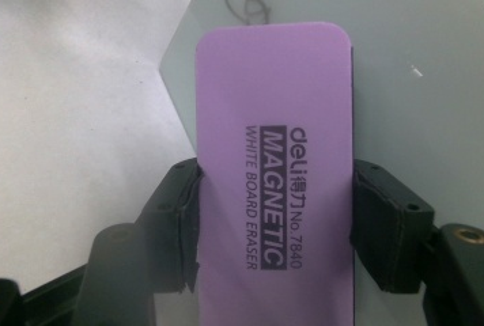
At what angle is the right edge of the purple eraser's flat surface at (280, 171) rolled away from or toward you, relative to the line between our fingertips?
toward by 8°
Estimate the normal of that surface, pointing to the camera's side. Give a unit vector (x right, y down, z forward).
[-0.16, -0.02, -0.99]
